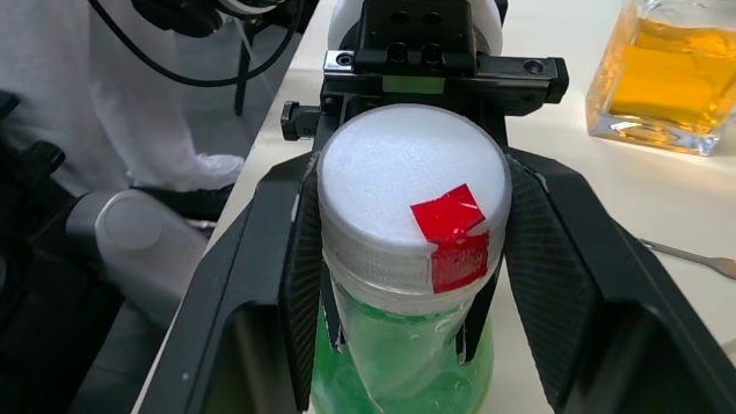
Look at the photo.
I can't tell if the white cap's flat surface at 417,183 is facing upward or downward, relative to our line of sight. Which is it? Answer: up
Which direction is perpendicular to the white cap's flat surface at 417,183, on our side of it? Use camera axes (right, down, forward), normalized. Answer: (-0.02, -0.61, -0.79)
